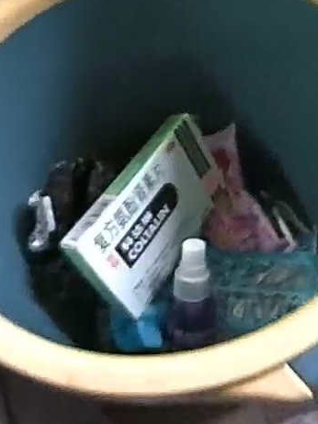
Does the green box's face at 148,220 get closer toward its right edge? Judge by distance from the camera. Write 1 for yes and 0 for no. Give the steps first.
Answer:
Normal (right, down, forward): (0.72, 0.07, -0.69)
Result: 0
